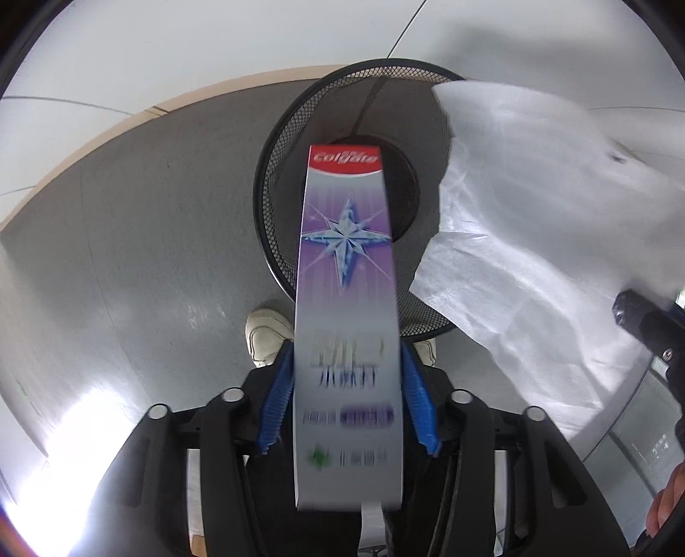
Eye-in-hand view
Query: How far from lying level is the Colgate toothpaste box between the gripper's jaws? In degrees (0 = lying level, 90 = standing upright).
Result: 44 degrees
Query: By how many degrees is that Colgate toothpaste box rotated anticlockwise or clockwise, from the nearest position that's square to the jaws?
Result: anticlockwise by 1 degree
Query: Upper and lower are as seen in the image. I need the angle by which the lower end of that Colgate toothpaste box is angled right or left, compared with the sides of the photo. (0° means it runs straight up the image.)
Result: right by 1 degree
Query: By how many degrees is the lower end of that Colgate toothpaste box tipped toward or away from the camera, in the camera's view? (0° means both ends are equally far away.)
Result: toward by 21 degrees
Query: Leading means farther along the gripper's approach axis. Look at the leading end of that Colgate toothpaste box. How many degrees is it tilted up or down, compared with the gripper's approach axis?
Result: up by 52 degrees
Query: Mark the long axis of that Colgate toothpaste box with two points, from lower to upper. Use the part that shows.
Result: (348, 510) and (343, 144)
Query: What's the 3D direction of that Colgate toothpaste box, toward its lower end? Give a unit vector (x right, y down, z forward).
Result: [0.01, 0.92, -0.40]
